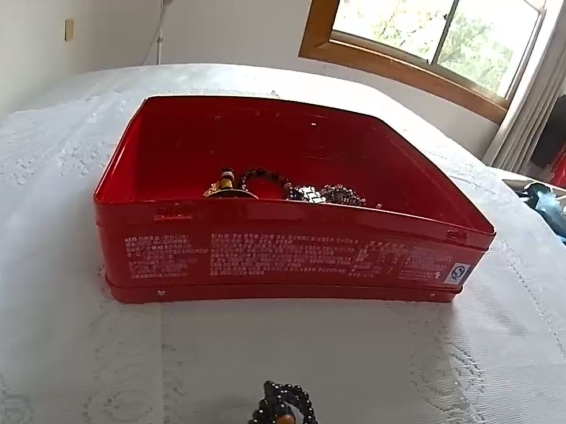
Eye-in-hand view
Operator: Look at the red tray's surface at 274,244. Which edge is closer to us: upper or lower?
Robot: The upper edge.
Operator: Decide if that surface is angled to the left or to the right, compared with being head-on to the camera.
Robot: To the right.
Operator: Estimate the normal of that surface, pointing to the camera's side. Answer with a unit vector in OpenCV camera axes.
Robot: [0.19, 0.52, -0.83]
